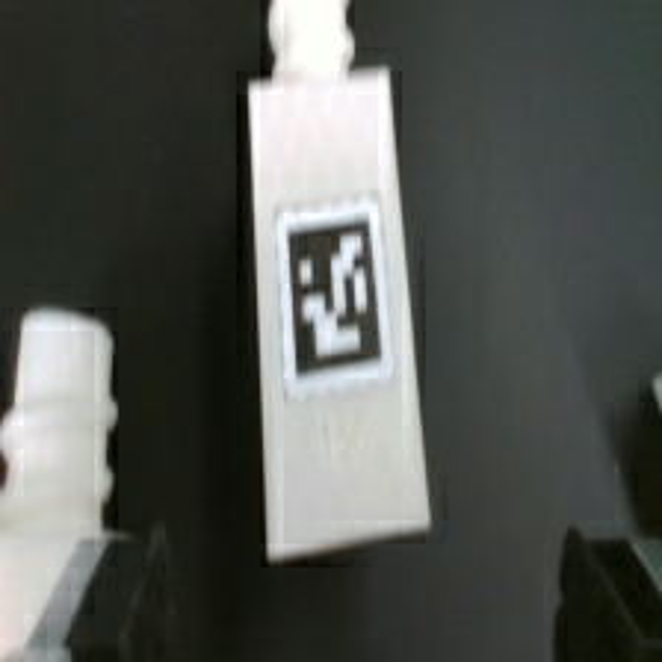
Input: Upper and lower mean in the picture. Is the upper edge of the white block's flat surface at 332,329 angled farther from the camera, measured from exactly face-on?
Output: Yep
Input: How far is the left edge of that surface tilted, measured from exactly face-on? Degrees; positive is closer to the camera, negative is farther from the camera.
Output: 3
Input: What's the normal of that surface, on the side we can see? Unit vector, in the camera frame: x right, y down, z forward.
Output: (0.05, -0.34, -0.94)
